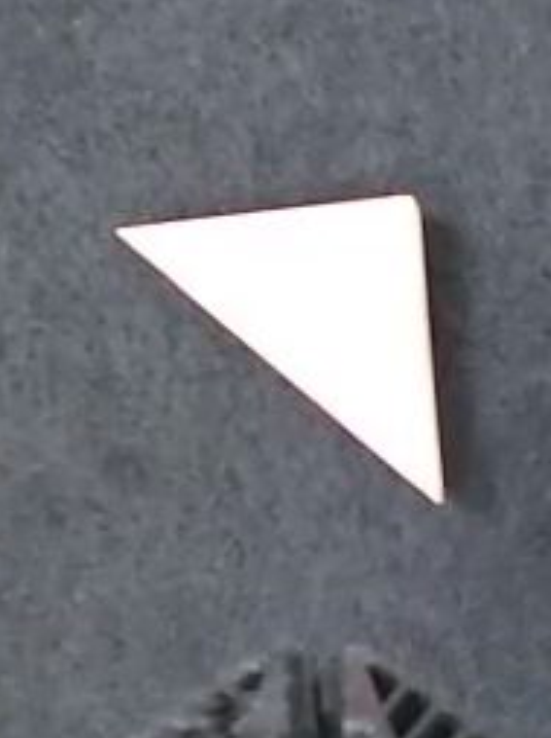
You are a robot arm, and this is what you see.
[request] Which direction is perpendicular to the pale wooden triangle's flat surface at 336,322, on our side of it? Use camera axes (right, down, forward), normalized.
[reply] [-0.19, -0.10, -0.98]
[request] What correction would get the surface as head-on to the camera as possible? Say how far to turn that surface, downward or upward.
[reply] Turn it 8 deg down.
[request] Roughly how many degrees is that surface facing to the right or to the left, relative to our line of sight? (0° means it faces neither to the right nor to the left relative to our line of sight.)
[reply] 8 deg left.
